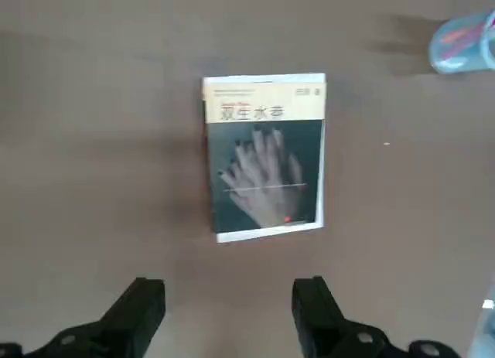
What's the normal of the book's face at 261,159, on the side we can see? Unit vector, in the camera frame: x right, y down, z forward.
(0.19, 0.25, -0.95)
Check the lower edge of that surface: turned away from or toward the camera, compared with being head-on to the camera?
Away from the camera.
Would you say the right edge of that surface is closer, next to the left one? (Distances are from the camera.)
No.
